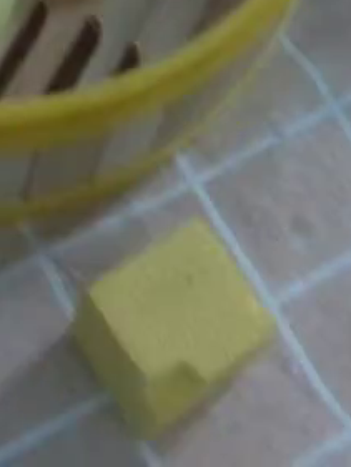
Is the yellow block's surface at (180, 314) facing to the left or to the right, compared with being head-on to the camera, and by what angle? To the right by 9 deg
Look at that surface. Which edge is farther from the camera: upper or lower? The upper edge
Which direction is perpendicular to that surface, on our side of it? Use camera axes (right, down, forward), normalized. (0.15, -0.34, -0.93)
